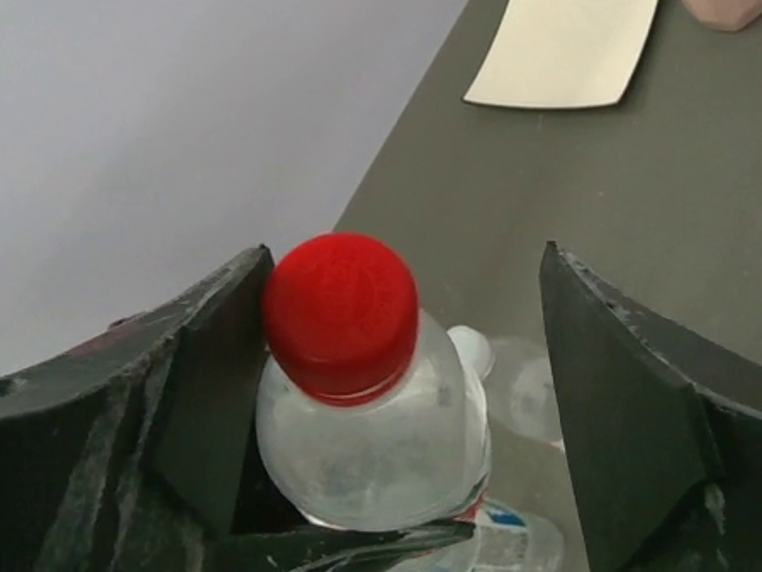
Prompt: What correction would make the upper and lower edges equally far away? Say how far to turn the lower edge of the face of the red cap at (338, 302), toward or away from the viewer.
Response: turn it away from the viewer by 18 degrees

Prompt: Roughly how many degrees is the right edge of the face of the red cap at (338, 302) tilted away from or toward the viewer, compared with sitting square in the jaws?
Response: away by 2 degrees

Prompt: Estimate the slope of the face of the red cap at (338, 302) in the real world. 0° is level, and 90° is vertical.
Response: 40 degrees

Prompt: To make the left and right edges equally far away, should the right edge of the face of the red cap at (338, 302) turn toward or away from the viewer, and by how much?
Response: turn it away from the viewer by 3 degrees

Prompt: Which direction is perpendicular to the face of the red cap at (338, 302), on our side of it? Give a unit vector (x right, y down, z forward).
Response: x=0.00, y=-0.34, z=-0.94

